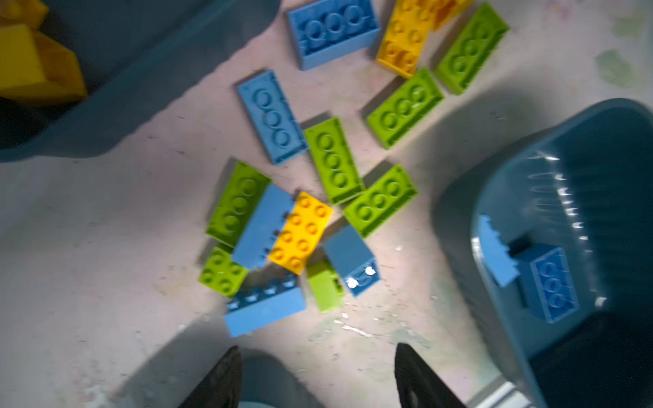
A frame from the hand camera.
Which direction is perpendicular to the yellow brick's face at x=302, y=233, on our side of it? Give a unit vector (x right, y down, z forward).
(0.17, 0.05, -0.98)
